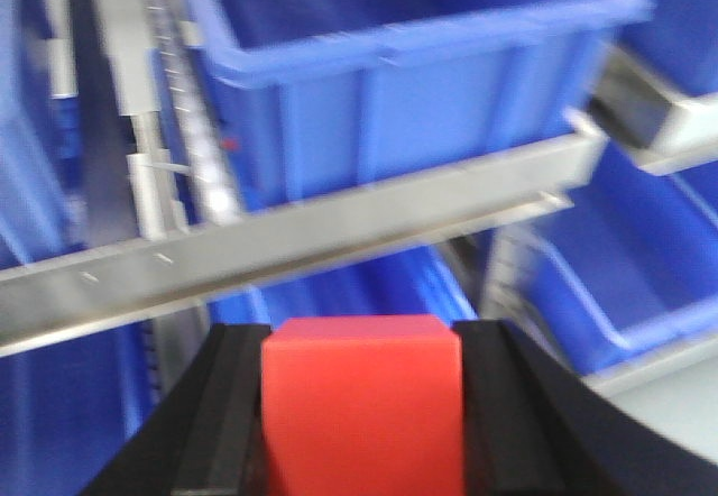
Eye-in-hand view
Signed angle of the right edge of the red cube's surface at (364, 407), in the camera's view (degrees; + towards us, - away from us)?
-2
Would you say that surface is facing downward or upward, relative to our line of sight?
down
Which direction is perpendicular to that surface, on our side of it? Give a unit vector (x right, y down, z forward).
x=0.03, y=0.12, z=-0.99
